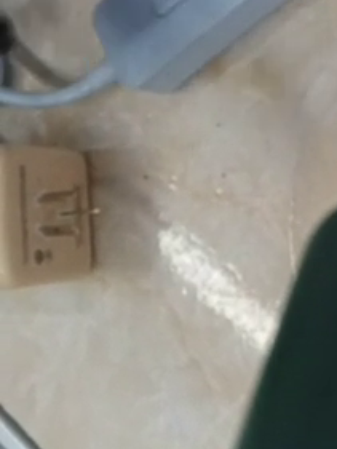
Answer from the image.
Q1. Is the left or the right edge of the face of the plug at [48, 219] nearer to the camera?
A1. Left.

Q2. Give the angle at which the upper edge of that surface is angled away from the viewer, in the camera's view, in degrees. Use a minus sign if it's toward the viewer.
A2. 5

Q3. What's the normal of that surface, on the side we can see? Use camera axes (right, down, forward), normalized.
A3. x=0.84, y=-0.07, z=-0.54

